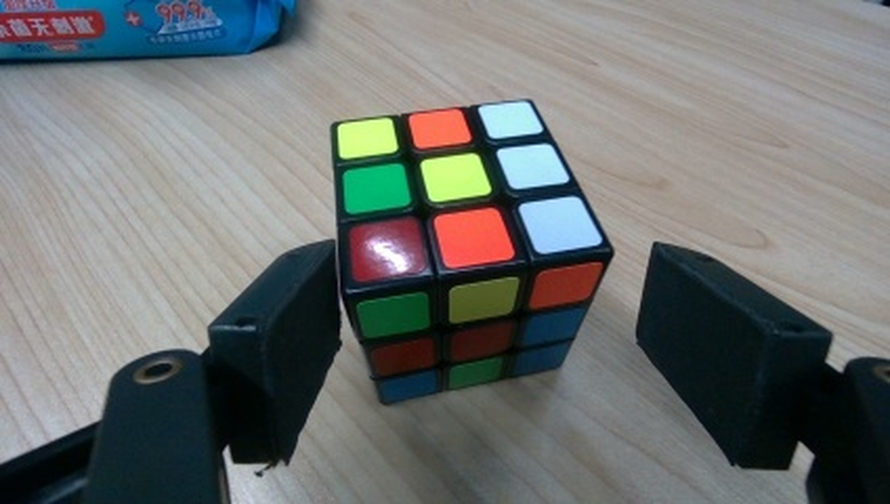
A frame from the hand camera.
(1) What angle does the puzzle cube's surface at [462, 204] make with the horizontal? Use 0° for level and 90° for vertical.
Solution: 2°
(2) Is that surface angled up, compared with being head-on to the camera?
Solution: Yes
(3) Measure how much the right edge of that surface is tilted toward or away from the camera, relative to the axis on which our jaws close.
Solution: Toward the camera by 1°
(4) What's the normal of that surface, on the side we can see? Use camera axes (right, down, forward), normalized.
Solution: (-0.01, -0.60, -0.80)
